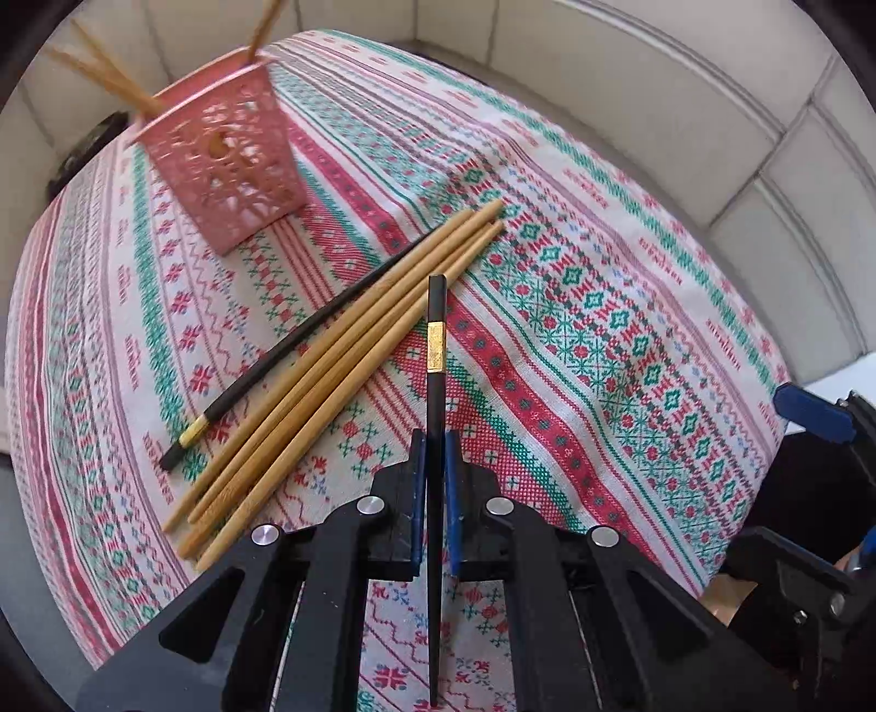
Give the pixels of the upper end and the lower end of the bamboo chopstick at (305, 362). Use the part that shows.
(469, 209) and (166, 532)

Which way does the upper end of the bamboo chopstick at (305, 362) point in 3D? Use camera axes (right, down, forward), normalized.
[0.64, -0.71, 0.29]

